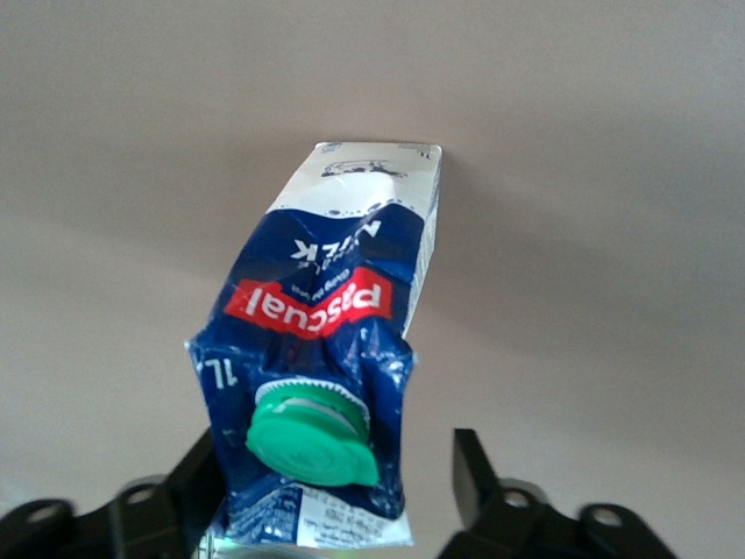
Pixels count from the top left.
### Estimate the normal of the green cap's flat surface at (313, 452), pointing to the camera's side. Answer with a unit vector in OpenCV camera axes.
[-0.21, 0.58, -0.79]

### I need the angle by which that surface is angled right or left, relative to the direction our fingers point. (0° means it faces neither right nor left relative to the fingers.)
Left by 15 degrees.

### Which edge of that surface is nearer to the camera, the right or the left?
The right edge.

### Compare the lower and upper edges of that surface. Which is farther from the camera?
The lower edge.

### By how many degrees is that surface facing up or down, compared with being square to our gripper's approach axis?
Down by 30 degrees.

